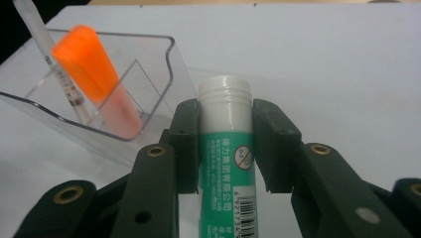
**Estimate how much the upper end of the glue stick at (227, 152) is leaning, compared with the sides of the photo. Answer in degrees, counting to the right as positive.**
-2

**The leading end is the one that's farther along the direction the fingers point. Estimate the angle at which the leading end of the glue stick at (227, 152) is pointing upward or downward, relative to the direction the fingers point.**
Up by 55°

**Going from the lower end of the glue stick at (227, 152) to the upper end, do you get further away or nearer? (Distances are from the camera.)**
Further away

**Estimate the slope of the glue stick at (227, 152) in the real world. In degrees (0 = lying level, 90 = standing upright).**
16°

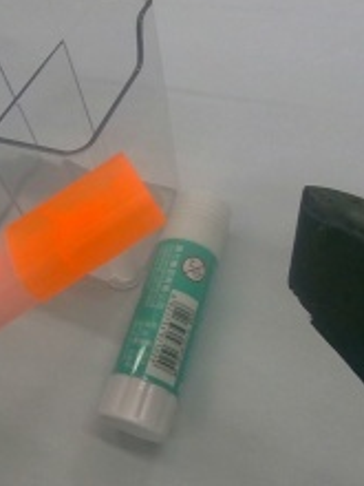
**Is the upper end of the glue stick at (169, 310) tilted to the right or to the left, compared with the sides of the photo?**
Right

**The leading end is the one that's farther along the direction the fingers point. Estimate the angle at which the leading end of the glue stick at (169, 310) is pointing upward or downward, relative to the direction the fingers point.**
Up by 41°

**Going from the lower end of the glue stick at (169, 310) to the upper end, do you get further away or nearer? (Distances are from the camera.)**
Further away

